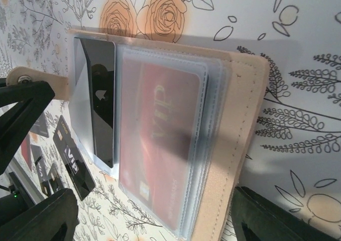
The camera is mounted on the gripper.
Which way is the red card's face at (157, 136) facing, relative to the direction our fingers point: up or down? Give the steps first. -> Normal (right, down, forward): x=-0.65, y=0.20, z=-0.73
Fingers: x=-0.05, y=-0.42, z=0.91
Result: Up.
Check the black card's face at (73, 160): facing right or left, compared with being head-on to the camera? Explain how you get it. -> Normal (right, down, forward): x=-0.65, y=0.20, z=-0.73
Result: Left.
